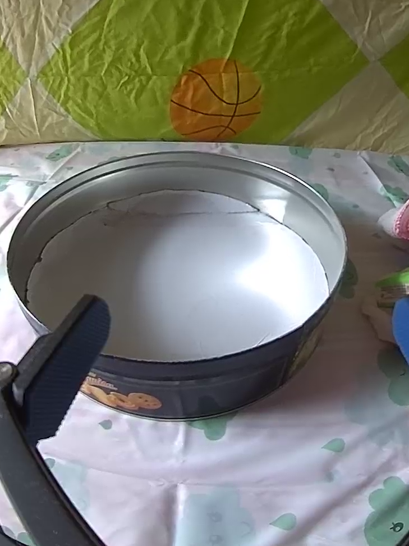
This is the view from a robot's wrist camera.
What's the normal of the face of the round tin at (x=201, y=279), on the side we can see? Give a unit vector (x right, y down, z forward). (-0.02, -0.72, -0.69)
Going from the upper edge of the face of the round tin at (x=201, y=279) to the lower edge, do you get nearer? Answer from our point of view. Yes
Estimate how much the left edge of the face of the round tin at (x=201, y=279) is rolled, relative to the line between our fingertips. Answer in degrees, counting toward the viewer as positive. 3
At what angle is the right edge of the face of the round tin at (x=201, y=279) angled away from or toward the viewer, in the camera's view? Toward the viewer by 2 degrees
